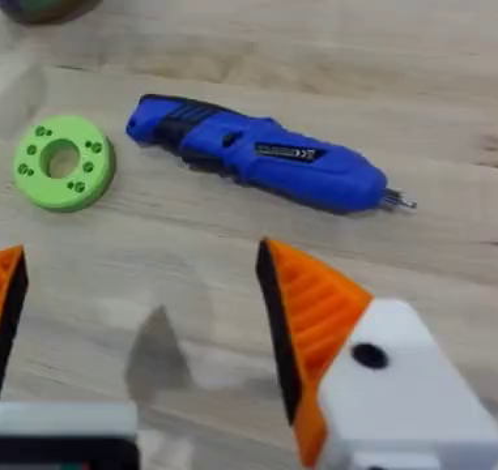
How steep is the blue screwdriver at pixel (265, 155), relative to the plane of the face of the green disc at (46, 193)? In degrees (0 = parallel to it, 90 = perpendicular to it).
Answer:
2°
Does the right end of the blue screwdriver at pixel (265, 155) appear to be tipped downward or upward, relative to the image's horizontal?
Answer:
downward
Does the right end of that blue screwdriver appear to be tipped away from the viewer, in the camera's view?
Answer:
no
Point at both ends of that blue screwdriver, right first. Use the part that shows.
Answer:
(415, 206) and (132, 109)
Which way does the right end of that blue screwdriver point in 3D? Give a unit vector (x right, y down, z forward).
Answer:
(0.92, 0.38, -0.11)
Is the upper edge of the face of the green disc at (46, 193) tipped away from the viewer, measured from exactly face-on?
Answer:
yes
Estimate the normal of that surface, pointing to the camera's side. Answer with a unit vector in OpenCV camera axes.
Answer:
(0.03, -0.25, -0.97)
